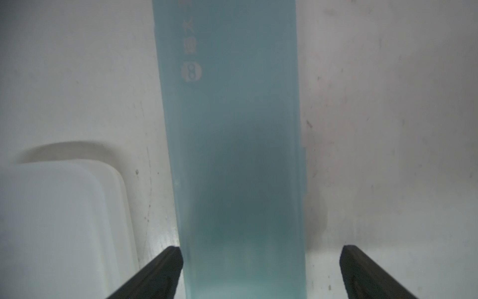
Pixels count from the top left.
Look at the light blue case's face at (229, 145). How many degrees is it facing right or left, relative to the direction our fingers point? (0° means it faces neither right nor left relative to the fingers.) 1 degree right
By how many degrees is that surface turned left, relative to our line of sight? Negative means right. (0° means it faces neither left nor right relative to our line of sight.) 5
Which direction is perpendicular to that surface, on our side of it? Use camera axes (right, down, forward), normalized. (-0.03, 0.09, -1.00)
